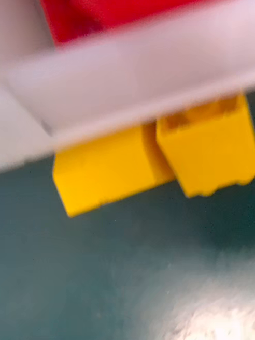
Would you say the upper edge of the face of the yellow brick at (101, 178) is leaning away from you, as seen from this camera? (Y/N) N
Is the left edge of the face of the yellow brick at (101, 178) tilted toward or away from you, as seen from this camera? away from me
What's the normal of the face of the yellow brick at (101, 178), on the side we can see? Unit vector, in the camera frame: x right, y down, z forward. [-0.18, 0.35, -0.92]
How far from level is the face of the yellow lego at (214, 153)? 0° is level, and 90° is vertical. 37 deg
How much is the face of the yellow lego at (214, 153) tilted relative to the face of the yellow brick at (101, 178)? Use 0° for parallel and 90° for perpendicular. 18 deg
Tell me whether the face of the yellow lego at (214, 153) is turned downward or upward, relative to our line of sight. downward
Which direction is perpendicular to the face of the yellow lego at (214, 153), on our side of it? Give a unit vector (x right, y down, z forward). [-0.08, 0.62, -0.78]
